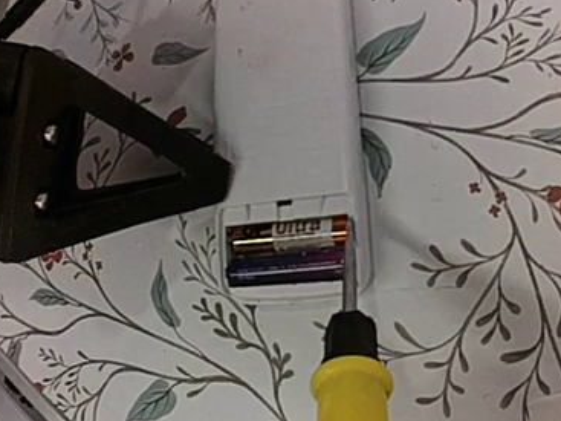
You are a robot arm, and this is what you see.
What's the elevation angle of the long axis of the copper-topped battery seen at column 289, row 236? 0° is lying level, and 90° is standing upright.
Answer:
2°.
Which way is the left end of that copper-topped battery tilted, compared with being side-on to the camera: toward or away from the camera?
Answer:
Away.
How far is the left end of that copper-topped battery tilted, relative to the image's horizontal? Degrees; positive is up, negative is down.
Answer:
-6
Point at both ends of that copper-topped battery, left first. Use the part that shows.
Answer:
column 228, row 242 and column 349, row 229
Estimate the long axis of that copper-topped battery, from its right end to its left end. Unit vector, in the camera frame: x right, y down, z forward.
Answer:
x=-0.93, y=0.12, z=0.36
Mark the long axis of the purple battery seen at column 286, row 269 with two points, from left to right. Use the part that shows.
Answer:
column 226, row 274 and column 345, row 263
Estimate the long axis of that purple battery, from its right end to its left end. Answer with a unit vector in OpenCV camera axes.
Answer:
x=-0.93, y=0.12, z=0.35
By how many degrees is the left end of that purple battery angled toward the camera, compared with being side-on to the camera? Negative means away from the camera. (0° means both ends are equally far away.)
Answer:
-21
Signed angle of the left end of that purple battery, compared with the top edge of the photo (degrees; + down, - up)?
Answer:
5
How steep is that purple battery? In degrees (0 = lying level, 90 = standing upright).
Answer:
3°.
